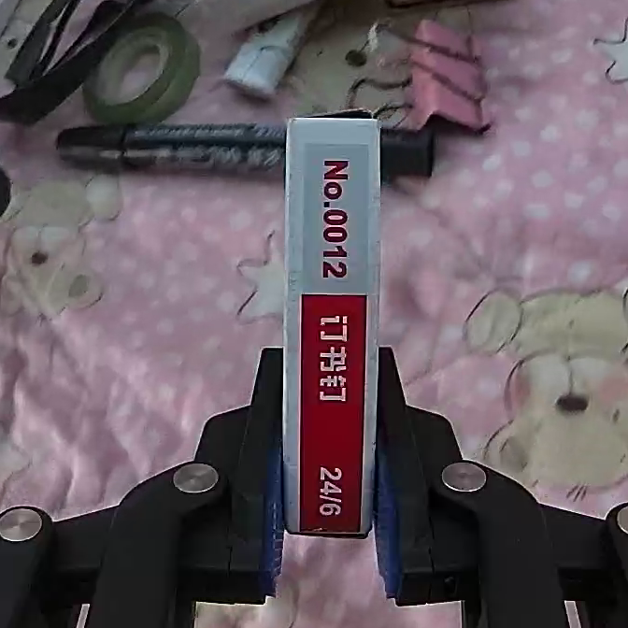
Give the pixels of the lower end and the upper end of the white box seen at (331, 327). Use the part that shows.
(322, 535) and (339, 118)
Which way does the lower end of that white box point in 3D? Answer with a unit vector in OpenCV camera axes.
x=-0.04, y=0.99, z=0.14
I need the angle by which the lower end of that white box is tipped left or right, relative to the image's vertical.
2 degrees left
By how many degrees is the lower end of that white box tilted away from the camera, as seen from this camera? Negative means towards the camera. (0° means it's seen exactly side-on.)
10
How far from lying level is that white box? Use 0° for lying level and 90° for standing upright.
15 degrees
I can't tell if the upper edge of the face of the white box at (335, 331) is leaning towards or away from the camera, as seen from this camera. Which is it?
towards the camera
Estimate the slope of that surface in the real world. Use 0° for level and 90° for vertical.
22 degrees
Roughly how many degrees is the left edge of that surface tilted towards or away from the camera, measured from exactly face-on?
1 degree away from the camera
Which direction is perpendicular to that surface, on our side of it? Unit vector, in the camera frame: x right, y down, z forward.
x=-0.05, y=0.14, z=-0.99
